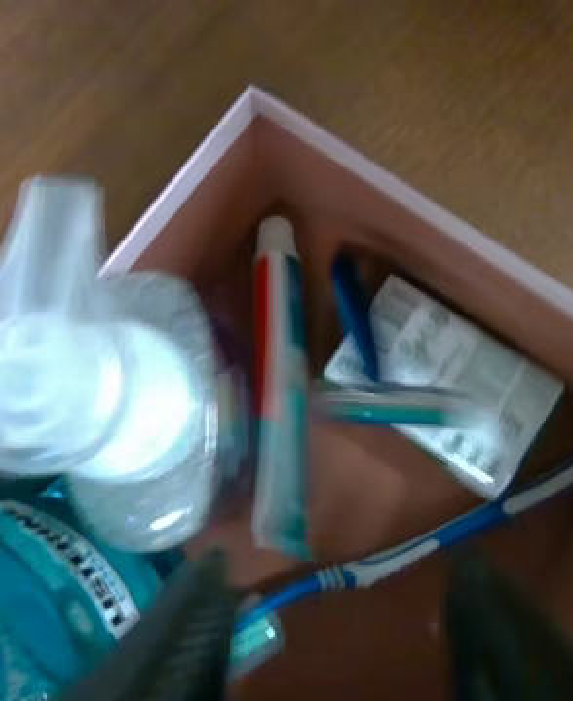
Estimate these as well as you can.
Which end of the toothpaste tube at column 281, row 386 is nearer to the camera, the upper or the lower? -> the lower end
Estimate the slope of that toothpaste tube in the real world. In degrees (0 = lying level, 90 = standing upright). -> 11 deg
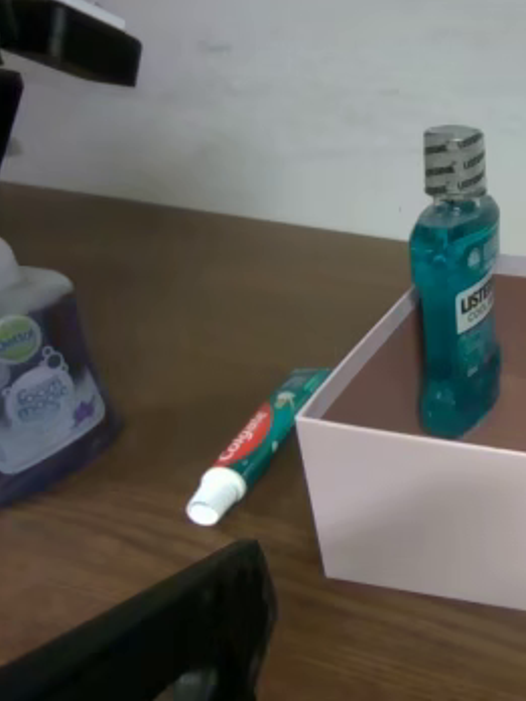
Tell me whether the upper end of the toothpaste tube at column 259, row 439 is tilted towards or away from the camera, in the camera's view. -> away from the camera
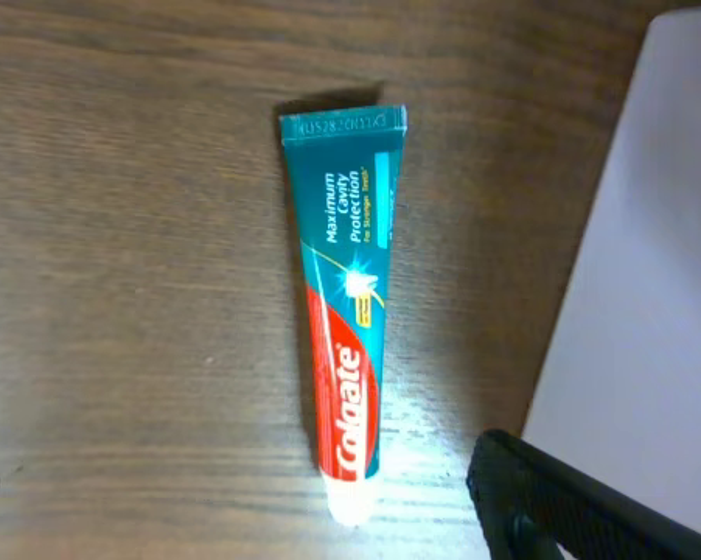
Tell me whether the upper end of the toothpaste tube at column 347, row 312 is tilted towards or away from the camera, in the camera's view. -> towards the camera
